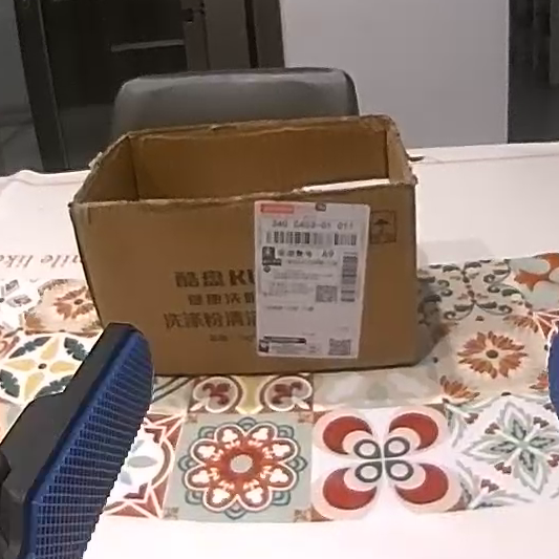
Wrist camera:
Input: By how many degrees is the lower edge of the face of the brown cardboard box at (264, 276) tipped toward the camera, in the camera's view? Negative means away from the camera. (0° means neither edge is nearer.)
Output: -33
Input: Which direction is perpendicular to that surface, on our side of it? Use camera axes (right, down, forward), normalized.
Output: x=-0.05, y=0.55, z=-0.83
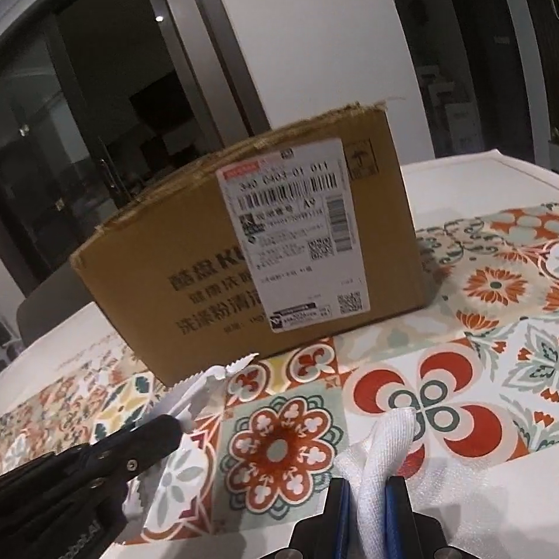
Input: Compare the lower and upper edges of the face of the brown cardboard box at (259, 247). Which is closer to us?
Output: The upper edge
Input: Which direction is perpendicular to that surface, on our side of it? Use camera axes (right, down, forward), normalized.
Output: x=-0.01, y=0.48, z=-0.88
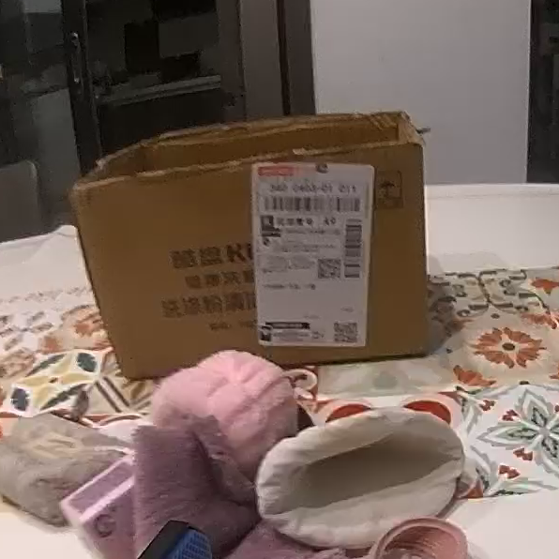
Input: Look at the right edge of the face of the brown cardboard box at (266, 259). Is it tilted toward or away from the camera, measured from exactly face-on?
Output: Toward the camera
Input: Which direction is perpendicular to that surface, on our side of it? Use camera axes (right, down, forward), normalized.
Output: x=-0.11, y=0.42, z=-0.90
